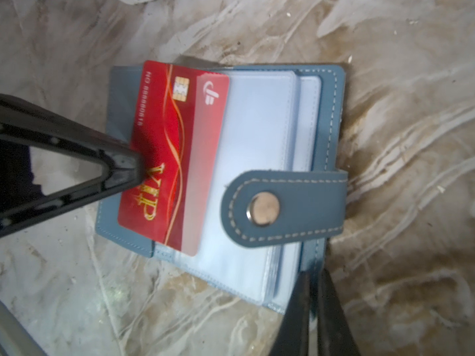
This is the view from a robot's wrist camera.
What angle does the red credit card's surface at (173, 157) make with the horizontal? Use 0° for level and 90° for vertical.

5 degrees.

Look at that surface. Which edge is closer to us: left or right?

Right.

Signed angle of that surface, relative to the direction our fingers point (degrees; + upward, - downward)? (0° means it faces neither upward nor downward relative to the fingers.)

28

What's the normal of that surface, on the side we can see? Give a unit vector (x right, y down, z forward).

x=-0.57, y=0.06, z=-0.82

